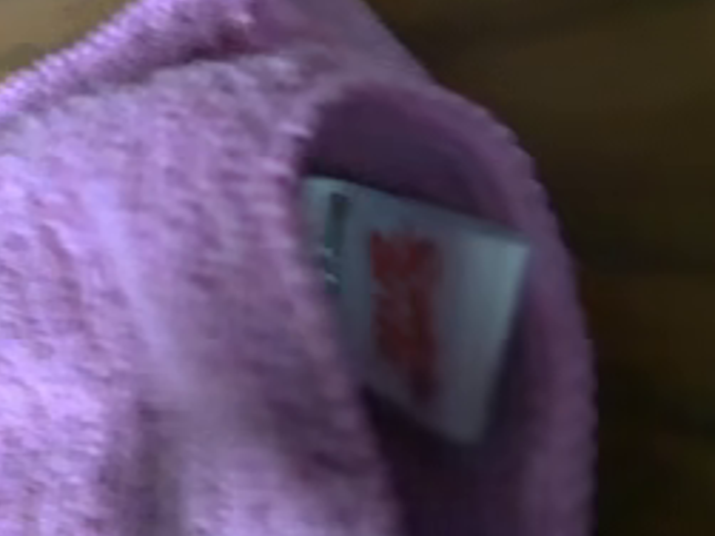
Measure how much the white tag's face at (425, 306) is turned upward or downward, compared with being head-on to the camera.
10° downward.

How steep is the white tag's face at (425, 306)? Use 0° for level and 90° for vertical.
6°.

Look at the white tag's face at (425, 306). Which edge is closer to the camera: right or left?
The right edge.

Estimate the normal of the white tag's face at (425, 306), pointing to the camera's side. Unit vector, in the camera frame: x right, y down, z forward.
(-0.46, 0.13, -0.88)

